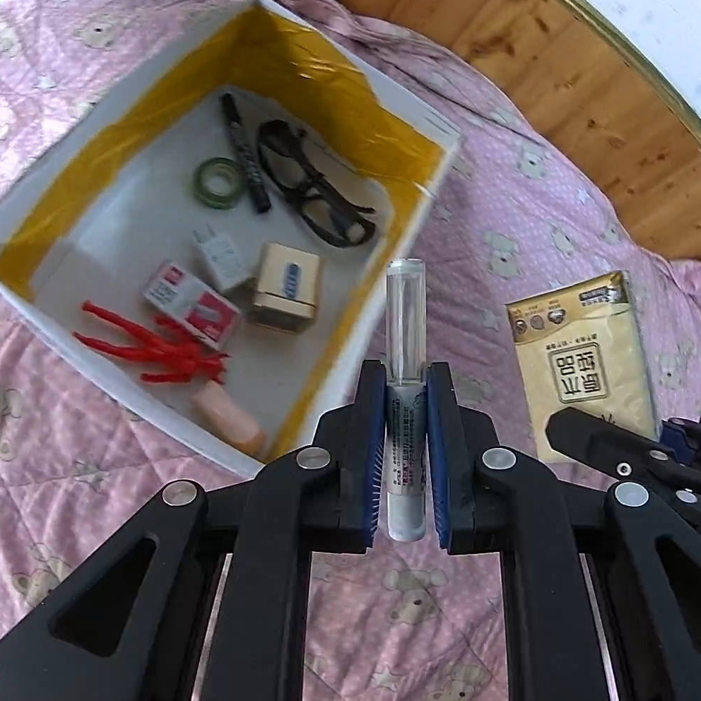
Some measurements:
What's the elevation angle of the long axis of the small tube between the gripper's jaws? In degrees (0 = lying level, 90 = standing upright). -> 16 degrees
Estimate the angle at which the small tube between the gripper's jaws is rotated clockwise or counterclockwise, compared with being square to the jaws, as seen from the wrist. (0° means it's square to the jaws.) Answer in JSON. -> {"direction": "none", "degrees": 0}
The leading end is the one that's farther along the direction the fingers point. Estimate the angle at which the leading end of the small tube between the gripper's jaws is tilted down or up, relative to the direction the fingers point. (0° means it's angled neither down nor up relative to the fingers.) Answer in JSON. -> {"direction": "up", "degrees": 67}
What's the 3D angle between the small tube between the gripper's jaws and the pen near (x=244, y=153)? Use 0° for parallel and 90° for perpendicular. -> 26 degrees
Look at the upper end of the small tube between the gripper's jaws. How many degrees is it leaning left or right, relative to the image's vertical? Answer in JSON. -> {"direction": "right", "degrees": 1}
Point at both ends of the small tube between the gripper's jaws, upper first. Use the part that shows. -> (x=407, y=259) and (x=405, y=540)
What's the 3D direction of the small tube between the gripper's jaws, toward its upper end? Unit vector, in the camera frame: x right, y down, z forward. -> x=0.01, y=-1.00, z=-0.06
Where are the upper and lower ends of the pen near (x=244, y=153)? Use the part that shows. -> (x=224, y=93) and (x=265, y=212)
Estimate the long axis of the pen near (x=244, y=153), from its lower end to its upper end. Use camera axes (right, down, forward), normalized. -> x=-0.41, y=-0.91, z=0.04
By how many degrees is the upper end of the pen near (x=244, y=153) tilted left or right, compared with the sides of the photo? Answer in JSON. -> {"direction": "left", "degrees": 19}
